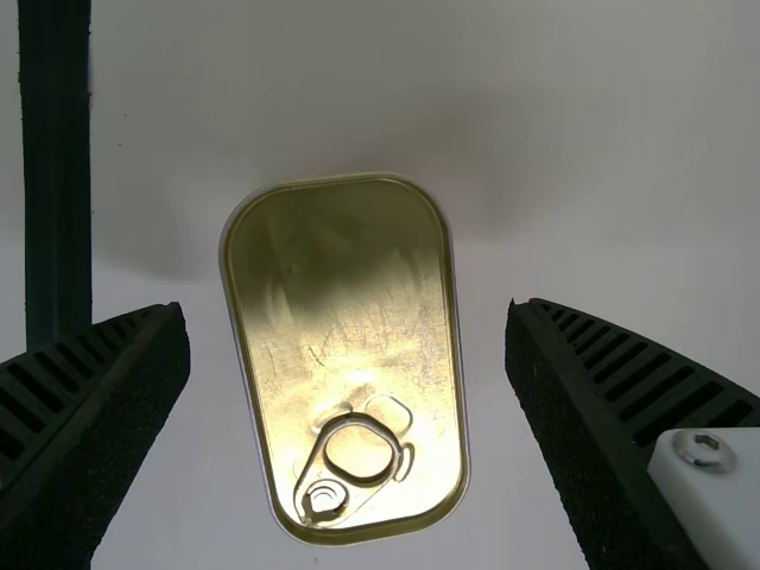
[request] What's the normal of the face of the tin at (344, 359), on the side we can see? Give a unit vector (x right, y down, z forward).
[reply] [0.11, 0.23, -0.97]
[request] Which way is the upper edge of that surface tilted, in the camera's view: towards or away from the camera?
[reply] Towards the camera
